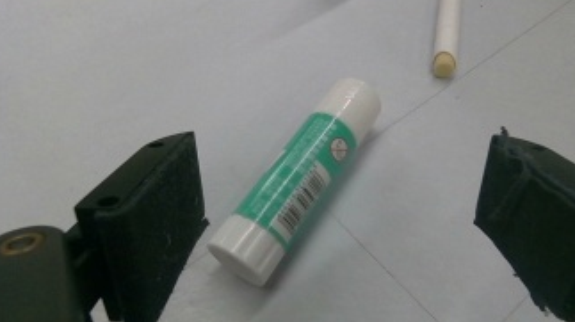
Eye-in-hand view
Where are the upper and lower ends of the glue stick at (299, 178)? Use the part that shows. (368, 86) and (230, 269)
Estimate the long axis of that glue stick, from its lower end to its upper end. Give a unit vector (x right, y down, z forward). x=0.55, y=-0.69, z=0.46
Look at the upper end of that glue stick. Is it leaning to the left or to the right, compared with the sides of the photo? Right.
